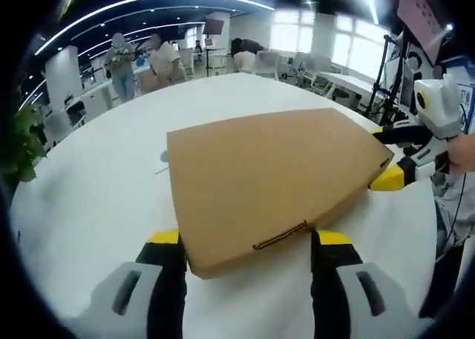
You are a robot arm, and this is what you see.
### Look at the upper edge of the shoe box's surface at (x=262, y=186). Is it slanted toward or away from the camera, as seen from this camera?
Away

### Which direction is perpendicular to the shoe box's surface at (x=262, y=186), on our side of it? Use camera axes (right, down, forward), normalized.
(0.00, -0.68, -0.74)

